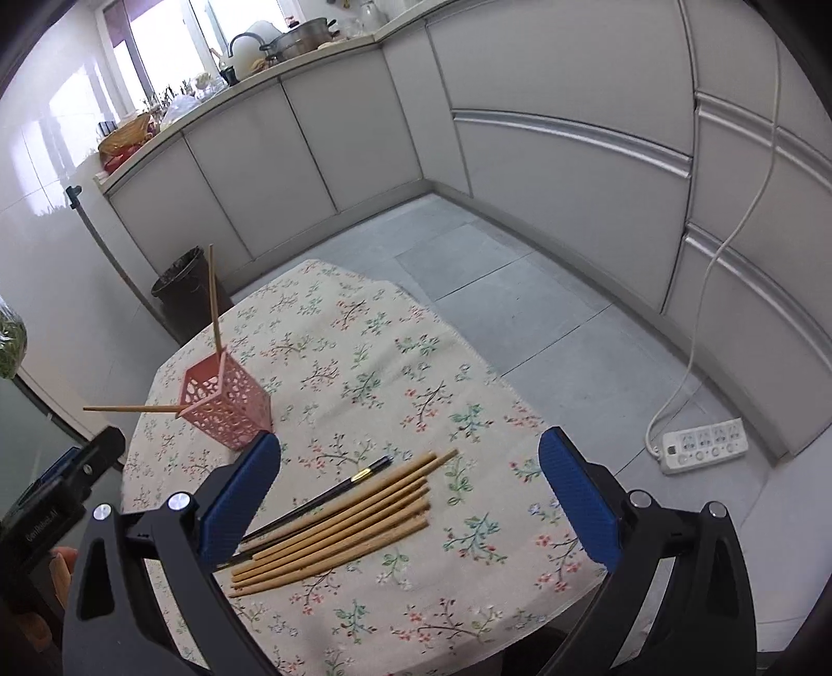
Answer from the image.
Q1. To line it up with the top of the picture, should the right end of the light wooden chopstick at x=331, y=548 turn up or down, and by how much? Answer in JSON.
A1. {"turn": "down", "degrees": 22}

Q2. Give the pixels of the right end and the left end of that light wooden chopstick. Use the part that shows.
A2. x=428, y=501 and x=230, y=582

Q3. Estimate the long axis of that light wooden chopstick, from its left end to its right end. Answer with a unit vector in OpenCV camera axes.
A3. [0.86, -0.49, 0.13]

